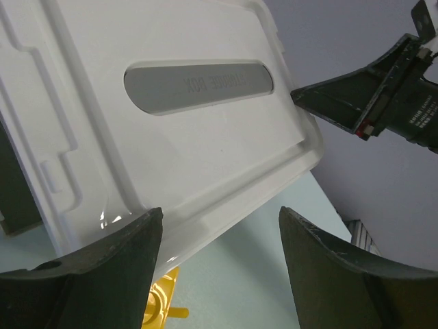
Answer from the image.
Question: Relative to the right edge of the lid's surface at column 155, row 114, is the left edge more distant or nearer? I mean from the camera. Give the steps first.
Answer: Normal (right, down, forward): (0.66, -0.28, -0.69)
Result: Nearer.

